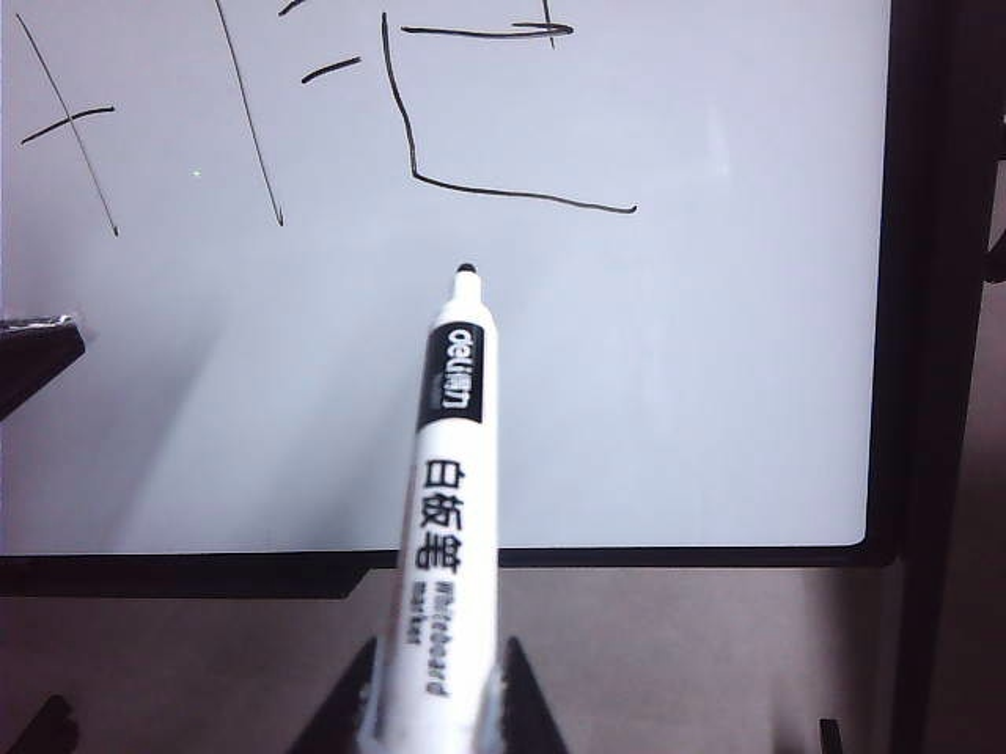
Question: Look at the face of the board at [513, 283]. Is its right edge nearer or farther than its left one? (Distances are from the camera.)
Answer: nearer

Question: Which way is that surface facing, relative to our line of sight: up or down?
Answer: down

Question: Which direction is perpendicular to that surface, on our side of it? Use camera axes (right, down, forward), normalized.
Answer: [-0.18, 0.55, -0.82]

